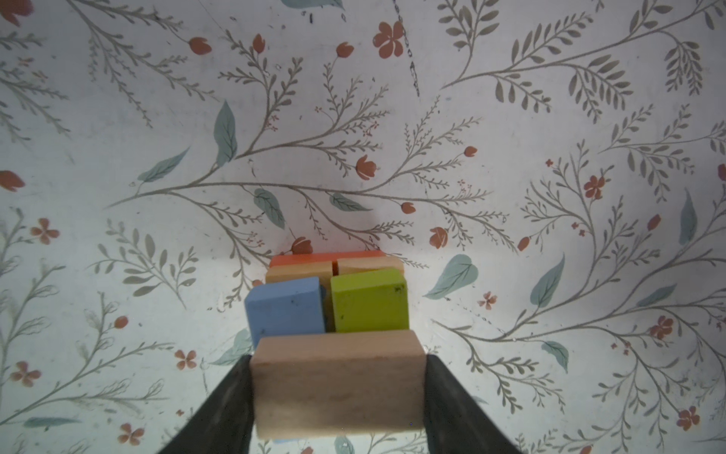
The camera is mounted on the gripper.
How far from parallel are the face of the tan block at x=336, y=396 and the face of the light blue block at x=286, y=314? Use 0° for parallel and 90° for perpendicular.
2°.
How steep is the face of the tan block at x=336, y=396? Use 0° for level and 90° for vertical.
2°.
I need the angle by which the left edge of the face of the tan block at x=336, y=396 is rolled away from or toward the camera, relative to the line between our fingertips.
Toward by 2°.
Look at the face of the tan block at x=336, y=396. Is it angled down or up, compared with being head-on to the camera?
Down.
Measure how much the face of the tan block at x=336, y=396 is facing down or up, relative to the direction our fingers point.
Up by 17°.
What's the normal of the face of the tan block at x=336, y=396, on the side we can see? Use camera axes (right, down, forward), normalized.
(0.13, 0.17, -0.98)
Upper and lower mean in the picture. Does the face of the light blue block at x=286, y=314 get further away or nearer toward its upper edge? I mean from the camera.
Nearer.
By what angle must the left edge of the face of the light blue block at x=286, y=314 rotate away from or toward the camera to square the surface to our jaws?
Turn it away from the camera by 3°.
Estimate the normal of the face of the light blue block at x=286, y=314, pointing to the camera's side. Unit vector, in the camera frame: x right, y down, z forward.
(0.15, 0.14, -0.98)
